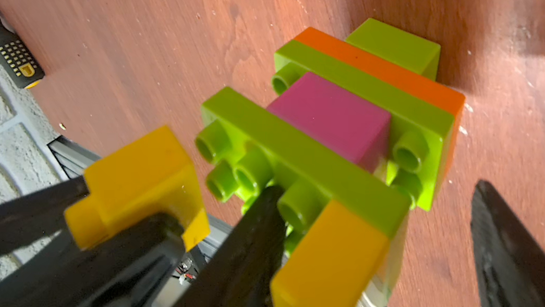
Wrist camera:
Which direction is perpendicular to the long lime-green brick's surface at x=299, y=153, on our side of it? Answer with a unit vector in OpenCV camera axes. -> (-0.17, -0.58, -0.80)
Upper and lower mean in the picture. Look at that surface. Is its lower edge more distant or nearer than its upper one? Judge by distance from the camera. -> nearer
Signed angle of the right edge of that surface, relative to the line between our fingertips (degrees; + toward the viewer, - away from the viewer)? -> -2
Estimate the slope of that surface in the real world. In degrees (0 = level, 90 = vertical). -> 86°
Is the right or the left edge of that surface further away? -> left
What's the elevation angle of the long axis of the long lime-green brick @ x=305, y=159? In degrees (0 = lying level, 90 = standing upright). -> 1°
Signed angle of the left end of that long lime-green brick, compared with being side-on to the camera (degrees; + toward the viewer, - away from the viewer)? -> -28
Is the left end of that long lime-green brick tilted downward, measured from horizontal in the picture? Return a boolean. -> false
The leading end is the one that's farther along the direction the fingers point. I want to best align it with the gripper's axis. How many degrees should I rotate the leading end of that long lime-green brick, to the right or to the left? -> turn it 62° right
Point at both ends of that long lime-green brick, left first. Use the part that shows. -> x=205, y=100 and x=404, y=219
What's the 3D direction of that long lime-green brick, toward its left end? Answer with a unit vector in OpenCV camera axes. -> (-0.74, -0.44, 0.51)
